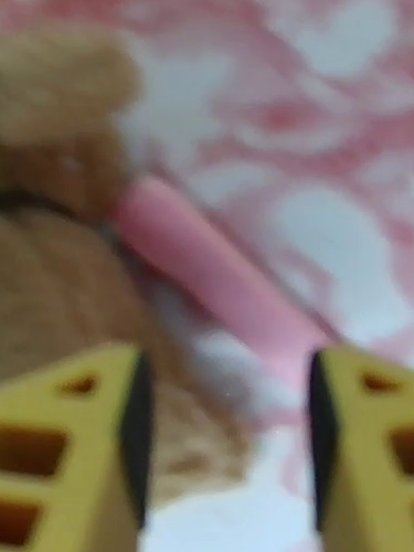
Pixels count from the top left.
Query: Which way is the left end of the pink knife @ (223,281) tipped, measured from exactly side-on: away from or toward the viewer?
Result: Away from the viewer
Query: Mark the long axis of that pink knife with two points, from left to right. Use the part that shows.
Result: (125,188) and (323,369)
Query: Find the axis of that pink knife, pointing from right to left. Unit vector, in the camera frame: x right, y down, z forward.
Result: x=-0.69, y=-0.66, z=0.31
